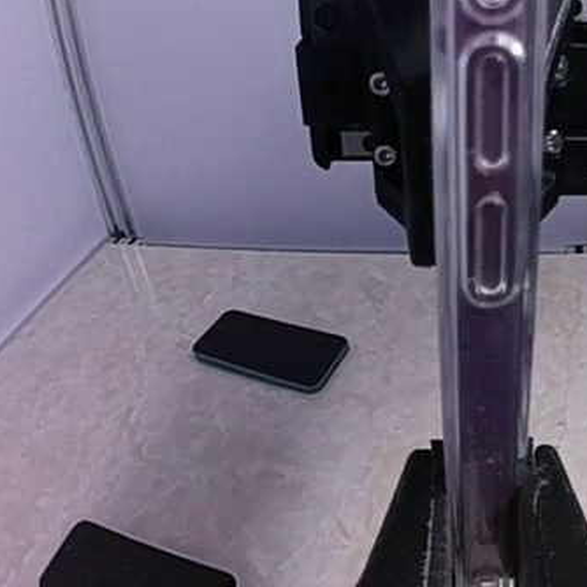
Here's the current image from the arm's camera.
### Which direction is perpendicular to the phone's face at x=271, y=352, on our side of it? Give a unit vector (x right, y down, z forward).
[-0.22, -0.79, -0.57]

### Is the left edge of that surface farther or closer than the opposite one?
Farther

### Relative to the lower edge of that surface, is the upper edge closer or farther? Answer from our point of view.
Farther

